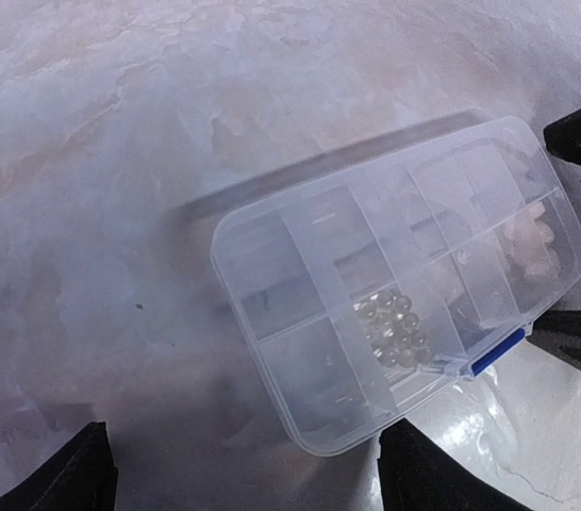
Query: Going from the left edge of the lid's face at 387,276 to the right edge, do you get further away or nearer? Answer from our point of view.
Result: further away
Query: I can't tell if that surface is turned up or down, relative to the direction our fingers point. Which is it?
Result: up
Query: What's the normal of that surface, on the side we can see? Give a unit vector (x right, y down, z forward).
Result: (0.17, -0.25, -0.95)
